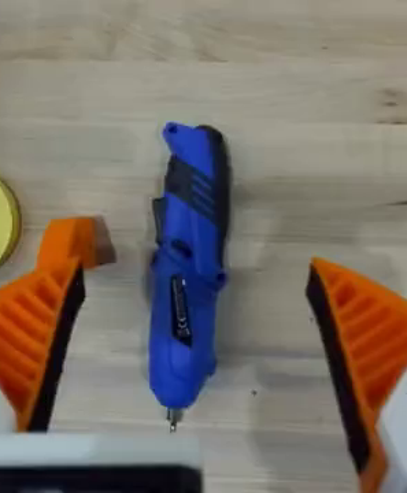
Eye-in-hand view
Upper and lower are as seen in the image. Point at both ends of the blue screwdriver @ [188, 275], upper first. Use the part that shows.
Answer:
[202, 125] and [173, 432]
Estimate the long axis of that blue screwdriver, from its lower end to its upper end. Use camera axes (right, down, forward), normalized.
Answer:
(0.09, -1.00, 0.01)
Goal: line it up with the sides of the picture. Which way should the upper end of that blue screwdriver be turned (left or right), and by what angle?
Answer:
Turn it left by 5 deg
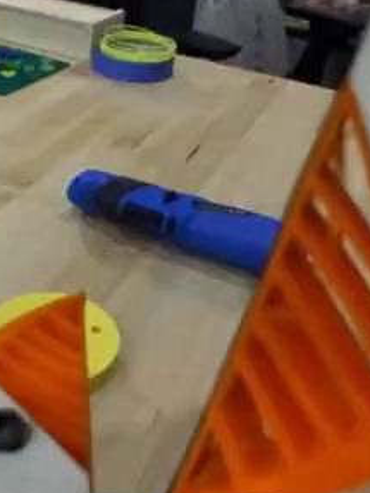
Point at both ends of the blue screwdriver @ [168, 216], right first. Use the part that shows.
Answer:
[271, 251] and [69, 183]
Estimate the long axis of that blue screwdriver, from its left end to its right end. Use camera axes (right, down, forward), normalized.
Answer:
(0.90, 0.33, -0.29)
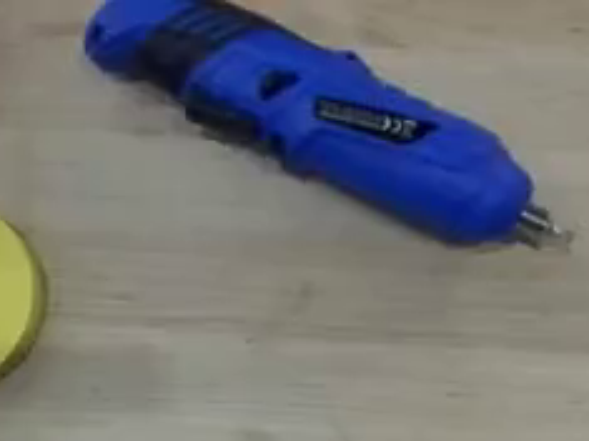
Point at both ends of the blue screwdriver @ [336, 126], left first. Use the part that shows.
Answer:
[90, 20] and [576, 229]
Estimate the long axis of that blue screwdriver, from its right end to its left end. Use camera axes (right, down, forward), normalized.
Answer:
(-0.89, -0.40, 0.22)
